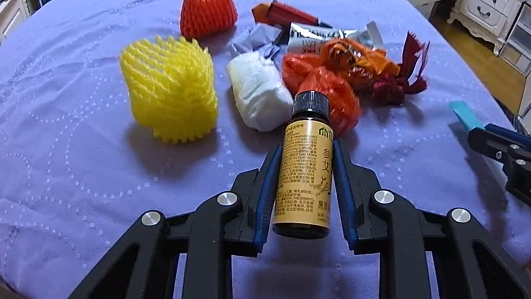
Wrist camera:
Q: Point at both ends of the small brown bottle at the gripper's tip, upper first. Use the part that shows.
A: column 315, row 91 and column 299, row 238
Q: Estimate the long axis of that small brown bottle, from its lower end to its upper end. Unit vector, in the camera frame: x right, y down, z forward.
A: (0.20, -0.86, 0.48)
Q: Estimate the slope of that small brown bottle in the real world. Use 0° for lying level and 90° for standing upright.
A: 3 deg
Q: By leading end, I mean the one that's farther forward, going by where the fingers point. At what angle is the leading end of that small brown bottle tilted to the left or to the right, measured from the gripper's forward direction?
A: to the right by 7 deg
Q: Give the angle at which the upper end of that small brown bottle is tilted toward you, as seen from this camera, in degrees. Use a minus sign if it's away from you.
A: -29
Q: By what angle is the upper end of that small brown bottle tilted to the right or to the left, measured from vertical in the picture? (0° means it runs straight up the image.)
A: to the right by 6 deg
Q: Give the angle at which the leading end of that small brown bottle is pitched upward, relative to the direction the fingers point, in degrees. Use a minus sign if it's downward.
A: 31
